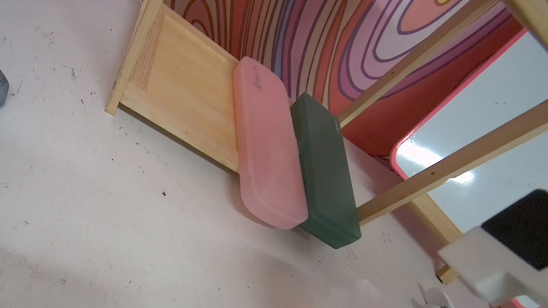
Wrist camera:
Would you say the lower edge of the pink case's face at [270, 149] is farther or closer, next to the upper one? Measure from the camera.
closer
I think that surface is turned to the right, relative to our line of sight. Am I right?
yes
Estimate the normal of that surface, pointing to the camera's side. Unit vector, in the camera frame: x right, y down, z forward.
(0.67, -0.58, -0.47)
